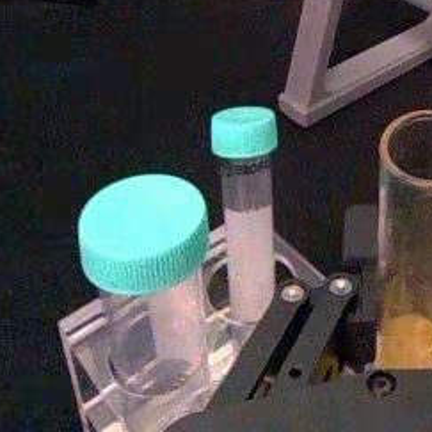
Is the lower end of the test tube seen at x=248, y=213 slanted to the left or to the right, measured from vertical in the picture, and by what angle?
To the right by 4°

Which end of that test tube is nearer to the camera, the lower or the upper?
The upper end

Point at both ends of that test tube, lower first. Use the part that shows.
x=256, y=328 and x=242, y=107

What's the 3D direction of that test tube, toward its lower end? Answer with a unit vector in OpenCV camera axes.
[0.09, 0.90, 0.43]

